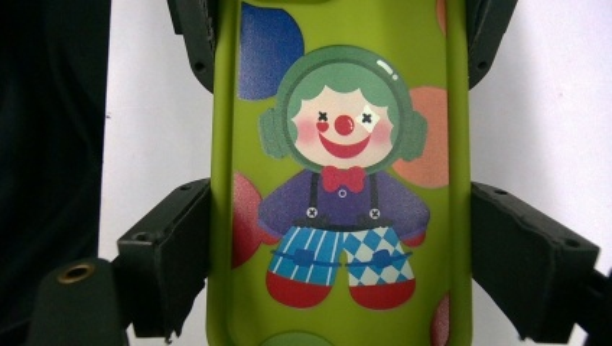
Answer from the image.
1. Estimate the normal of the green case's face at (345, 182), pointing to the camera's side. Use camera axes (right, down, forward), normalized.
x=0.00, y=-0.07, z=-1.00
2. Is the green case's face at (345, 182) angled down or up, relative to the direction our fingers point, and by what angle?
up by 22 deg
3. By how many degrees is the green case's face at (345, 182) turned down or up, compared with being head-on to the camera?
up by 2 deg
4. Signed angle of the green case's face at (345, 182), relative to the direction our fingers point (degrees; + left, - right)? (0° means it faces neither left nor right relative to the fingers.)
0
